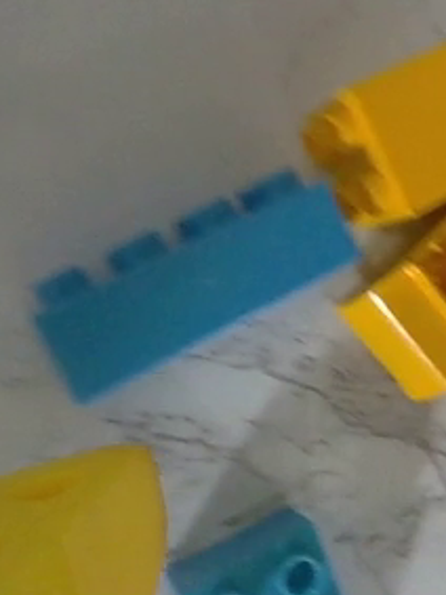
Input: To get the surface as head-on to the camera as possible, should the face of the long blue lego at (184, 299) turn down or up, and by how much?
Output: Turn it 1° down
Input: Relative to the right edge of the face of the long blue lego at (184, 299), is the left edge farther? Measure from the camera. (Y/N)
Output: N
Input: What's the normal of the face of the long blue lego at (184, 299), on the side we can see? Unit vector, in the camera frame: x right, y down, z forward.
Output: x=0.21, y=-0.02, z=-0.98
